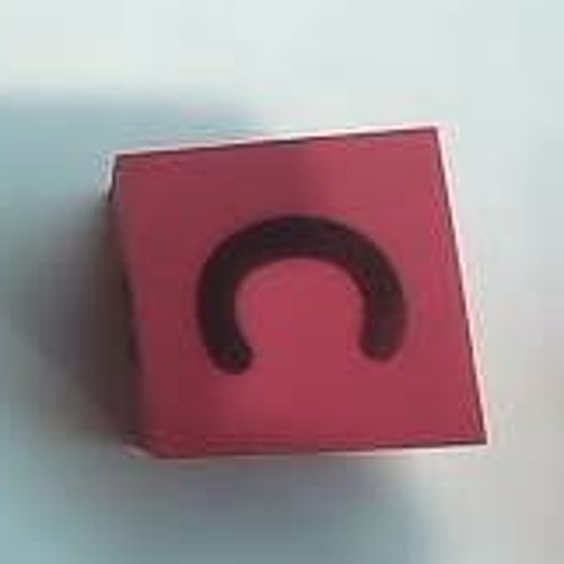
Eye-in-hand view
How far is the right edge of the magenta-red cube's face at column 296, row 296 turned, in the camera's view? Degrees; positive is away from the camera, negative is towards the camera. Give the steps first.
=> Normal (right, down, forward): [0.12, -0.06, -0.99]
Result: 7
